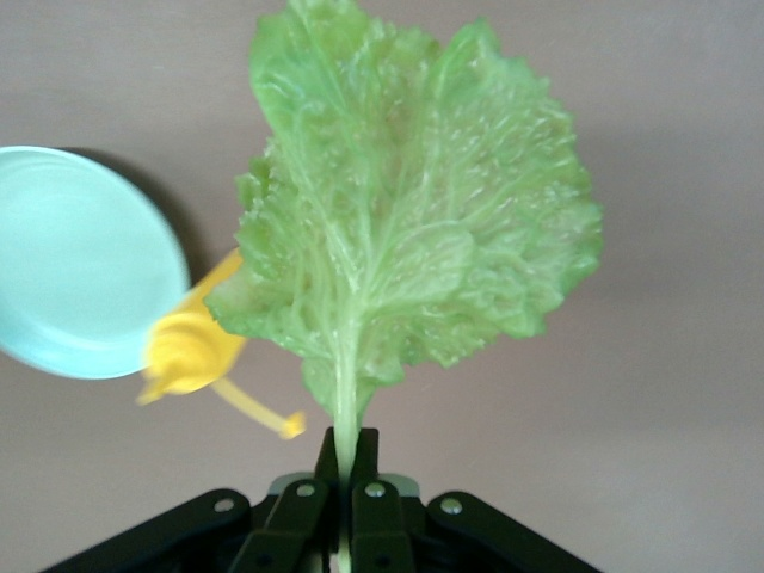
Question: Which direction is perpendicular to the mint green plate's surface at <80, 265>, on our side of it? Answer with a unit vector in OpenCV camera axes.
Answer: [-0.04, 0.40, -0.91]

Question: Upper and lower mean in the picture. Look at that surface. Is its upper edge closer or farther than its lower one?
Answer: closer

